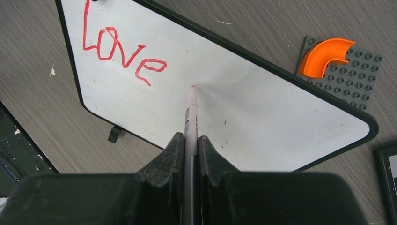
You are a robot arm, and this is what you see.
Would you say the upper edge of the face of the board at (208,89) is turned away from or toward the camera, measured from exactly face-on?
Toward.
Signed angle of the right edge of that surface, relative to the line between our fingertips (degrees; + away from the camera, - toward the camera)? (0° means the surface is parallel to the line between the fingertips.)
-17
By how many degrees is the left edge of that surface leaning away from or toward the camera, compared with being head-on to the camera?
19 degrees away.
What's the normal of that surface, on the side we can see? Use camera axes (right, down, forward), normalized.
x=-0.28, y=0.69, z=-0.66
